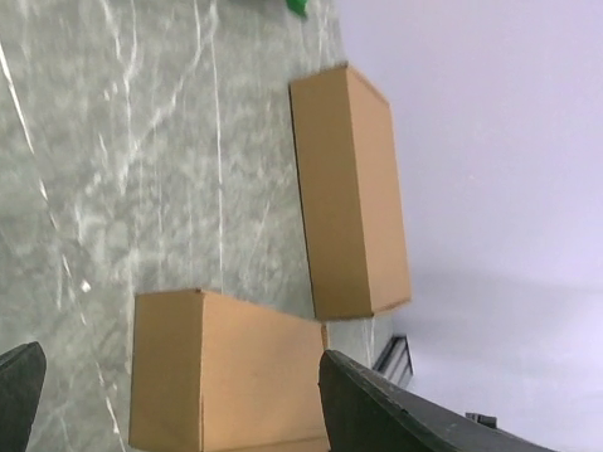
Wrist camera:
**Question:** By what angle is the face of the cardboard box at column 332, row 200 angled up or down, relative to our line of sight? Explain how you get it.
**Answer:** Normal (right, down, forward): x=-0.34, y=-0.04, z=-0.94
Result: up by 5°

